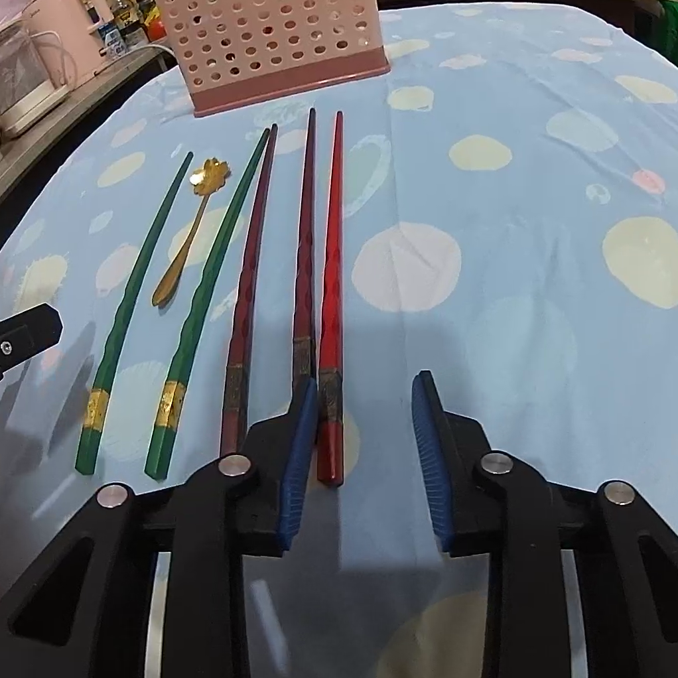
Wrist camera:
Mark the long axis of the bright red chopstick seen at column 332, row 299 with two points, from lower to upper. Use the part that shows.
column 329, row 487 and column 339, row 111
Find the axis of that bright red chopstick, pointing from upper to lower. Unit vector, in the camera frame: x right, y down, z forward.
(-0.01, 0.83, -0.56)
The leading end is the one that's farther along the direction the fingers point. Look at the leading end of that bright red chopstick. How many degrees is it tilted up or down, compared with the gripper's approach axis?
up by 34 degrees
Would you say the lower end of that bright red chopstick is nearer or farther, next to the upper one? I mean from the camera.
nearer
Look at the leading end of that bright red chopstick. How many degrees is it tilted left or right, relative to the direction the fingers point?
left by 2 degrees
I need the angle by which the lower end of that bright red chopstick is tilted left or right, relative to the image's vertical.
left by 2 degrees
